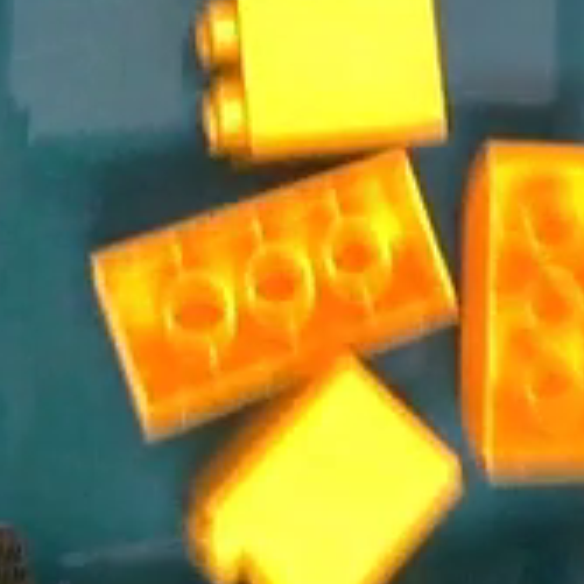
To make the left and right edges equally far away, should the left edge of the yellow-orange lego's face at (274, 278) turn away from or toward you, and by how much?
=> turn it away from me by 3 deg
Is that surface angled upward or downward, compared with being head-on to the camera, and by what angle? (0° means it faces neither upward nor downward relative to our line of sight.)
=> up by 2 deg
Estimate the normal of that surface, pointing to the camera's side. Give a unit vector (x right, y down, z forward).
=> (0.07, -0.03, -1.00)
